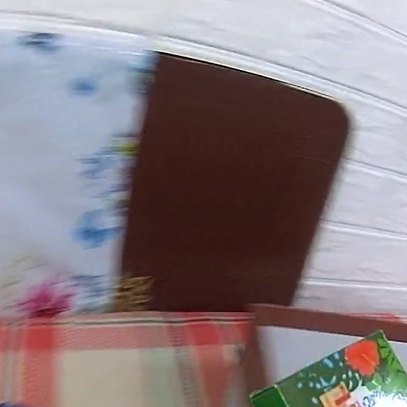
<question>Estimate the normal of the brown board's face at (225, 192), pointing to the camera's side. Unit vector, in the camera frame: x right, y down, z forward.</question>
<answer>x=0.28, y=0.35, z=-0.90</answer>
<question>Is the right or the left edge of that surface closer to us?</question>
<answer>Left.</answer>
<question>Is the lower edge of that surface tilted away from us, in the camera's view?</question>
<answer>Yes.</answer>
